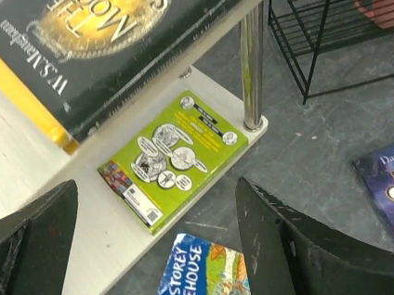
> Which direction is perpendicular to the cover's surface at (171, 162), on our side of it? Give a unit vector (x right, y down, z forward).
x=-0.12, y=-0.40, z=-0.91
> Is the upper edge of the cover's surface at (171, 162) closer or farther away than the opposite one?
Farther away.
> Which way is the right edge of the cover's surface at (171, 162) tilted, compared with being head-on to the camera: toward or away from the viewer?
Toward.
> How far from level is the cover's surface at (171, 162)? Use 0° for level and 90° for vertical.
1 deg.
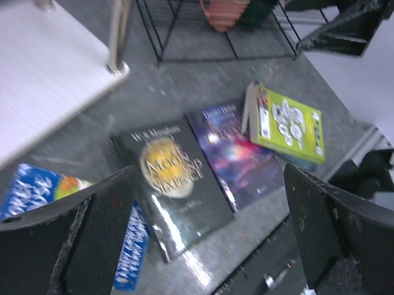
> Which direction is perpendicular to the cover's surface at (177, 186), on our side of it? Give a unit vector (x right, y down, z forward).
x=0.49, y=-0.42, z=-0.76
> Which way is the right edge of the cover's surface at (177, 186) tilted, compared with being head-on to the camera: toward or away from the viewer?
Away.
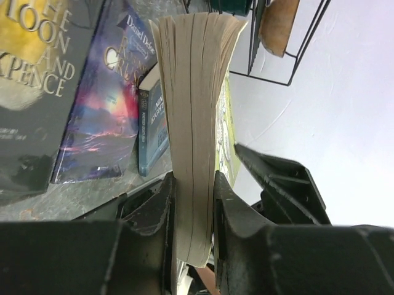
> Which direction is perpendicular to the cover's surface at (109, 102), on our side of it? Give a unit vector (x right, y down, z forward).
x=0.94, y=0.28, z=-0.21
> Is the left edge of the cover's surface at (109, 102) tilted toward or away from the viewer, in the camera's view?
Toward.
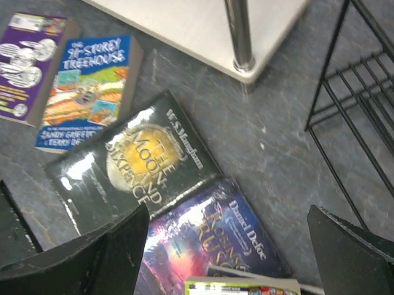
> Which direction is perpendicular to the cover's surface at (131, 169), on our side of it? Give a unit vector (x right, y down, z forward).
x=-0.14, y=-0.17, z=-0.97
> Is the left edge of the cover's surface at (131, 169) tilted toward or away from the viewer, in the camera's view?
Away.
